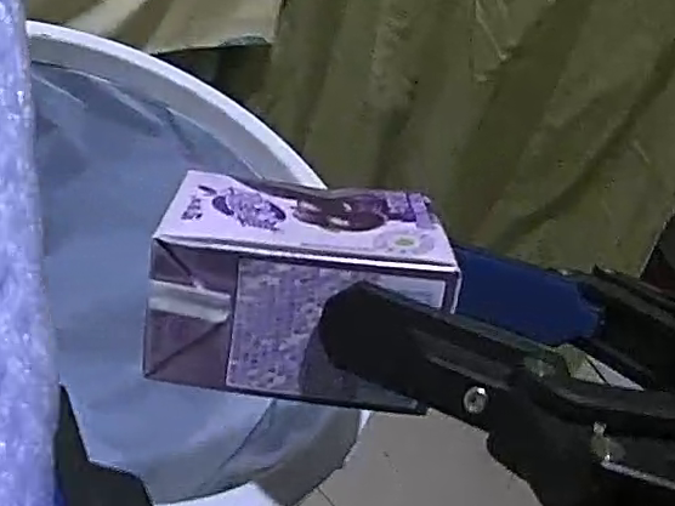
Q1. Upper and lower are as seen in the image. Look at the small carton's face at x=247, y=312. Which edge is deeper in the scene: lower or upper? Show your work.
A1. Normal (right, down, forward): (0.03, 0.32, -0.95)
Result: lower

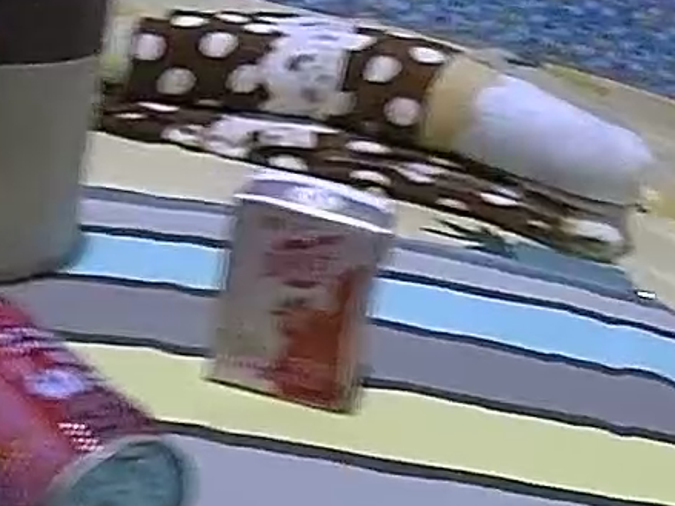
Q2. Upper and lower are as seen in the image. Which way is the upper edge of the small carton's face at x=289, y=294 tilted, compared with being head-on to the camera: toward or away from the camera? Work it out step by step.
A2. Normal (right, down, forward): (-0.15, 0.38, -0.91)
Result: toward

